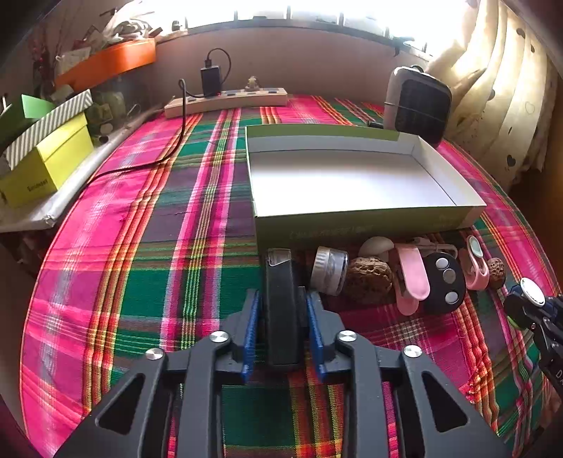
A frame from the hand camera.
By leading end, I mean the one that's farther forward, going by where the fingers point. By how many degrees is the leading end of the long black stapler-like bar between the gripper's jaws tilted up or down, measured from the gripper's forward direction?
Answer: Up by 46 degrees.
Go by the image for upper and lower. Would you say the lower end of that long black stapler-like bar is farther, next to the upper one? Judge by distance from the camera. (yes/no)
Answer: No.
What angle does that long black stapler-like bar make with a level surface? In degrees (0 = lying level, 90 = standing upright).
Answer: 11 degrees.
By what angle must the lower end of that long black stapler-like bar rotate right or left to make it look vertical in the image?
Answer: Turn it left by 3 degrees.
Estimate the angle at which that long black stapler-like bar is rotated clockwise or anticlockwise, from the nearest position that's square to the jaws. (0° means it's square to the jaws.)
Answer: Anticlockwise by 4 degrees.
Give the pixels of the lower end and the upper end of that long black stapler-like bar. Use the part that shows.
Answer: (284, 366) and (278, 248)
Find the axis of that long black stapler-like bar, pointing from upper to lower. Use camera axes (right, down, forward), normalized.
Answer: x=0.05, y=0.85, z=-0.52
